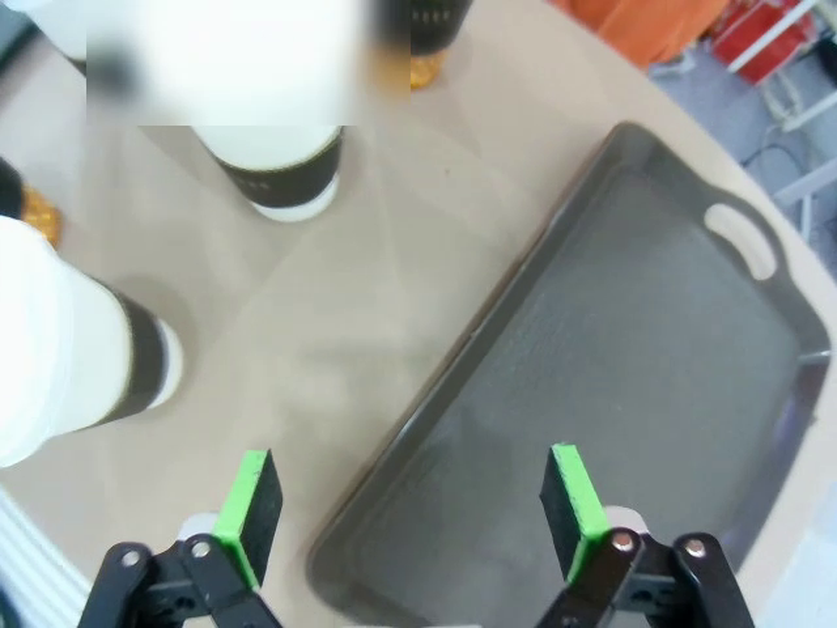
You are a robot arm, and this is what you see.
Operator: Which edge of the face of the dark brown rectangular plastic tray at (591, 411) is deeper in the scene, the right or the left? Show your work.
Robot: Normal (right, down, forward): (0.13, -0.13, -0.98)
Result: the right edge
